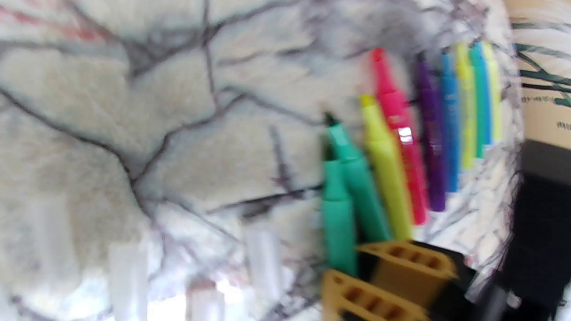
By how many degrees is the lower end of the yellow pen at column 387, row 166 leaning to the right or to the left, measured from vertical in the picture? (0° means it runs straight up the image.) to the right by 15 deg
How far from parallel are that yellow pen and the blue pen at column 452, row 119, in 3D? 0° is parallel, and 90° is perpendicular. 24 deg
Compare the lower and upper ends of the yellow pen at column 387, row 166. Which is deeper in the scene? the lower end
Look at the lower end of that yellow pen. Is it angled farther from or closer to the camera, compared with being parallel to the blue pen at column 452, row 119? farther from the camera
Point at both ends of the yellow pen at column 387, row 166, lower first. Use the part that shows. column 404, row 239 and column 365, row 94
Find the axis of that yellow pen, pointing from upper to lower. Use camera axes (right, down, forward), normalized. [0.38, 0.88, 0.29]
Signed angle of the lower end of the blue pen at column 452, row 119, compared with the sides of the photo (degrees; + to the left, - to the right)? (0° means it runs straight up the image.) -3
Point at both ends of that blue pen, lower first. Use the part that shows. column 451, row 192 and column 444, row 49
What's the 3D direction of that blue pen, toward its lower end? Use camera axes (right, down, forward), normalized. [0.04, 1.00, 0.08]
